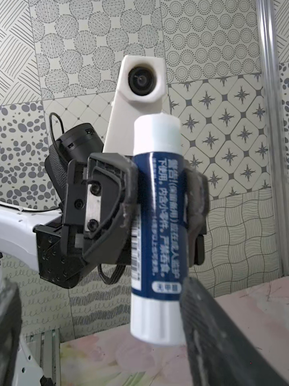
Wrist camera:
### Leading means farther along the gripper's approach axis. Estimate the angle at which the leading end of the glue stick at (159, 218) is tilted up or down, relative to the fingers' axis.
46° up

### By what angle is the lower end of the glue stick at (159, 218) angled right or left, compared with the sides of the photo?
1° left

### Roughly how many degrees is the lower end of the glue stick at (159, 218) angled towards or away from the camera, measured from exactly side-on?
4° towards the camera

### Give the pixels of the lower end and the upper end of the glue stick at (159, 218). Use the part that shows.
(156, 345) and (161, 113)

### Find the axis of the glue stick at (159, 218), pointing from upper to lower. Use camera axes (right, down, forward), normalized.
[-0.06, 0.99, -0.14]

